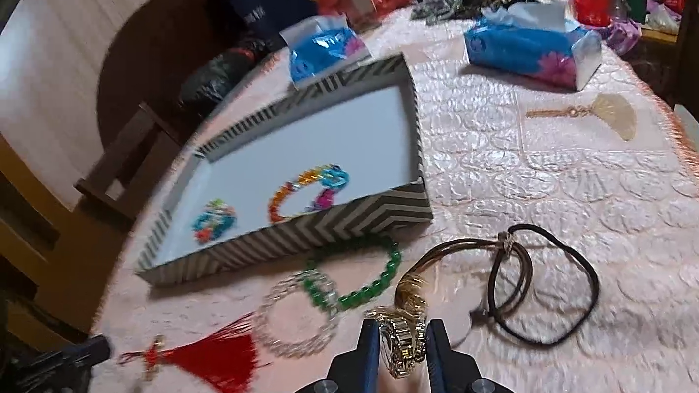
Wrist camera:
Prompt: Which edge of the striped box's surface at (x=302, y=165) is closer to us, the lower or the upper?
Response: Lower.

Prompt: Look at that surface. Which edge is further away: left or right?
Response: Left.

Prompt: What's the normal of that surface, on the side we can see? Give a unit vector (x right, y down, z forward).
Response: (-0.43, -0.64, -0.64)

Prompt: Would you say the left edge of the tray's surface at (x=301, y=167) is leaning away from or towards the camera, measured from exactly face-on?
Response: Away.

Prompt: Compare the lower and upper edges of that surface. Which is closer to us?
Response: Lower.

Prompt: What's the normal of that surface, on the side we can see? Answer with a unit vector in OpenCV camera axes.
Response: (-0.42, -0.64, -0.64)

